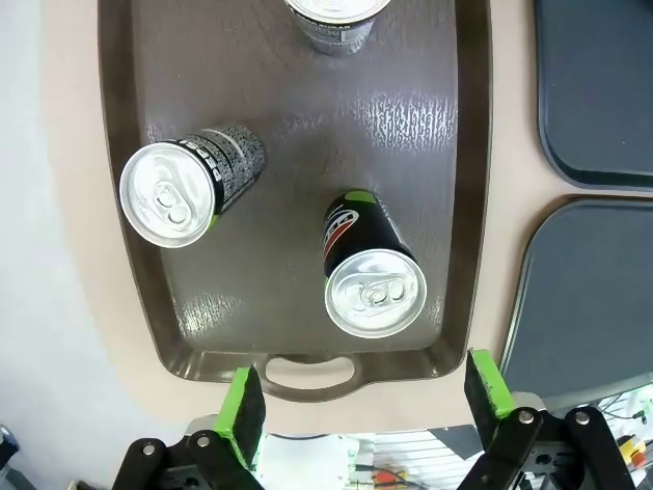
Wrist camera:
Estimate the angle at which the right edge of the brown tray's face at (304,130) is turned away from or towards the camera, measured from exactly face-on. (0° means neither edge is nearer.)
Towards the camera by 5 degrees.
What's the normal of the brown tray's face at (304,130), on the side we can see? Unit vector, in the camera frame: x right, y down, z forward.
x=-0.02, y=0.39, z=-0.92
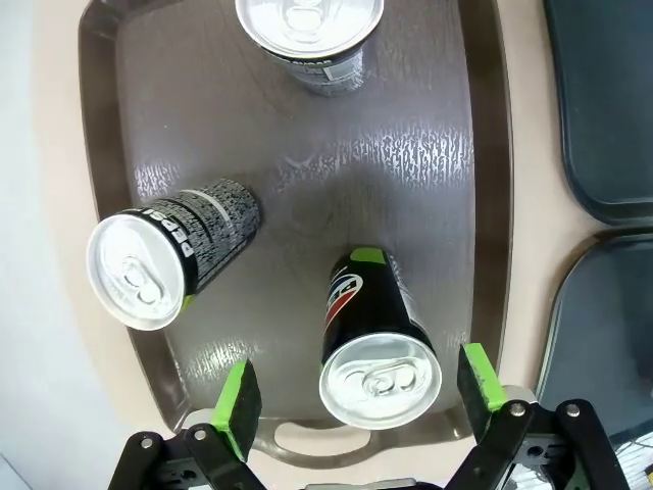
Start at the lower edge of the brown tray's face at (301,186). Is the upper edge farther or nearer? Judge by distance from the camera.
Nearer.
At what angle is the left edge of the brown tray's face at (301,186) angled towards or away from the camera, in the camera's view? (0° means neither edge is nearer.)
Away from the camera by 8 degrees.
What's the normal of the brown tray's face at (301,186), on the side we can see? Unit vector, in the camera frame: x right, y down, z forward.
x=-0.08, y=0.30, z=-0.95
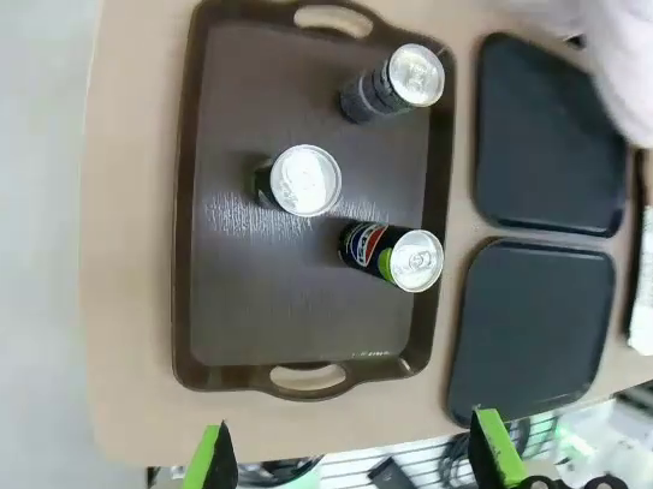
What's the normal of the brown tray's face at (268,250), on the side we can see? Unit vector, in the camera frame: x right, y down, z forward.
x=0.33, y=0.12, z=-0.94
